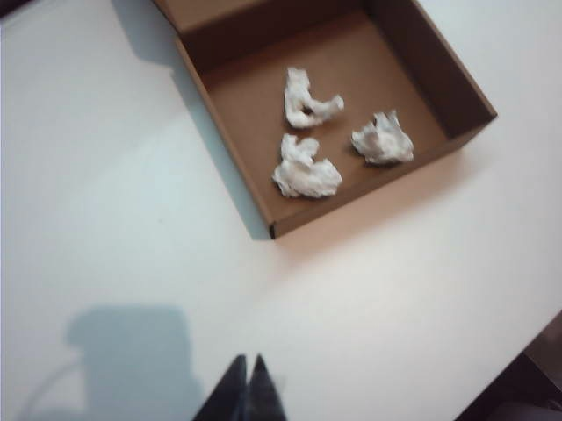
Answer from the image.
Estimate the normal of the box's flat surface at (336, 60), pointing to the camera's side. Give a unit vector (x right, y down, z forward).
(0.00, -0.26, -0.97)
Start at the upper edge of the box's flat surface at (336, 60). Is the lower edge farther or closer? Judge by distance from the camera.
closer
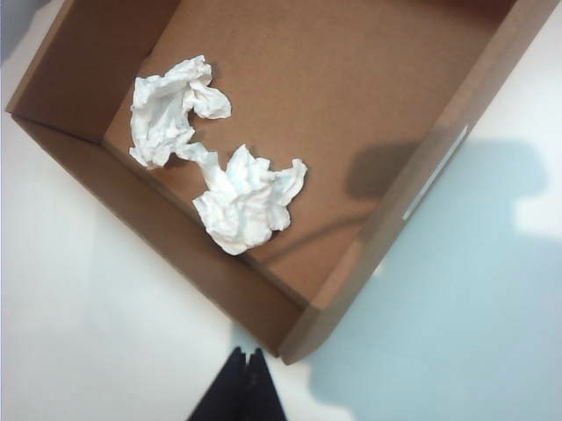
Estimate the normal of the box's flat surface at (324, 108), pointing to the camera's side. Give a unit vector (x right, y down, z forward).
(-0.38, -0.12, -0.92)
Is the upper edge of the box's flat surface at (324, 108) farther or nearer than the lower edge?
farther
